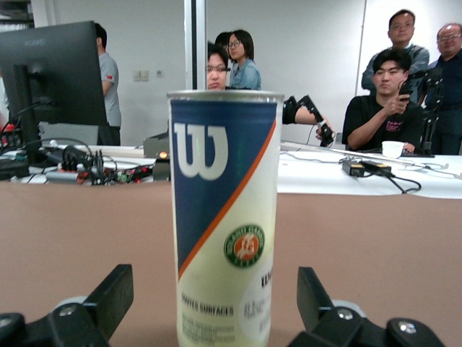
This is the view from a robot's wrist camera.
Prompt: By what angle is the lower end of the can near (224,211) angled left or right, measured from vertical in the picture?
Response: 1° right

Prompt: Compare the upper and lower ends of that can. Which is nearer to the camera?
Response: The upper end

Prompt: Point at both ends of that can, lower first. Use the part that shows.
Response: (225,346) and (222,90)

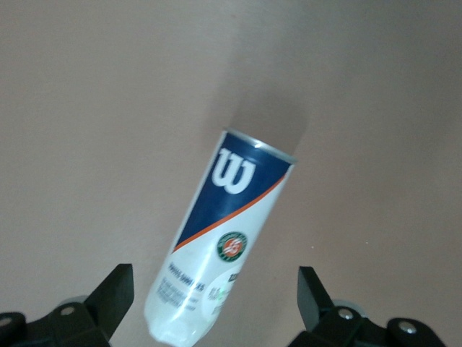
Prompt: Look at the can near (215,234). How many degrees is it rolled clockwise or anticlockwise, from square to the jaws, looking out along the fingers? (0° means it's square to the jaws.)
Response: 26° clockwise

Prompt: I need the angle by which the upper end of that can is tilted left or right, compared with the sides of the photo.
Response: 25° right

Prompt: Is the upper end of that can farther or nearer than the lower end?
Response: Nearer

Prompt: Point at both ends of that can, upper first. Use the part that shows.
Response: (260,140) and (164,343)

